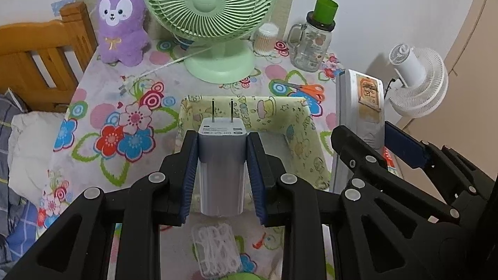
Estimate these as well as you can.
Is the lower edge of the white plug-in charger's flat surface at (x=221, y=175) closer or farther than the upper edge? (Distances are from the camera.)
farther
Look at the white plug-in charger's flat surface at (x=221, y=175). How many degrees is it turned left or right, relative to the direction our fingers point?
2 degrees left
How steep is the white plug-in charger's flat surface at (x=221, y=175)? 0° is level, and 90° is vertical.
55 degrees
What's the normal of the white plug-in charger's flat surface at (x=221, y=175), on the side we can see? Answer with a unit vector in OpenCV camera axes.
x=0.11, y=0.44, z=-0.89
